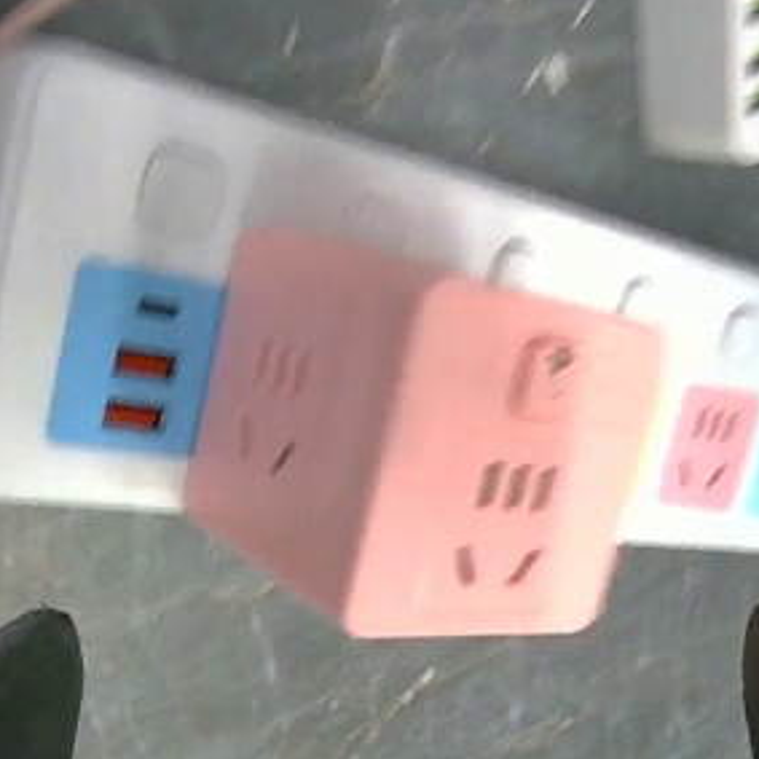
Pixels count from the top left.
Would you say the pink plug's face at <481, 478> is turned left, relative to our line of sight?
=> no
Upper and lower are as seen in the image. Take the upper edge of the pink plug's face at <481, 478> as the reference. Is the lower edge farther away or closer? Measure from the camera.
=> farther away
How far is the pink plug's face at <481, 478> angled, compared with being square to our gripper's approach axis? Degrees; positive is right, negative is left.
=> 39
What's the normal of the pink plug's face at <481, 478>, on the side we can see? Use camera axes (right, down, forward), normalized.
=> (0.55, 0.22, -0.81)
